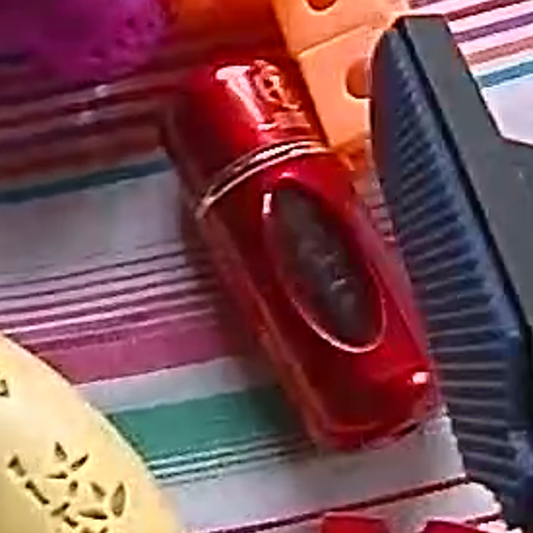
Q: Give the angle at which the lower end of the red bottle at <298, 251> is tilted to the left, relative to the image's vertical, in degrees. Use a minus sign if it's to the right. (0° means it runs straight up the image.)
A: -24
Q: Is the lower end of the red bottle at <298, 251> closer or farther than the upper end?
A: Closer
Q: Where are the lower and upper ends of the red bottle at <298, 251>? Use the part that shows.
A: <382, 438> and <215, 61>
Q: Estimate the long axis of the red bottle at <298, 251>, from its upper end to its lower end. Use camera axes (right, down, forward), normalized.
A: (0.37, 0.88, -0.30)
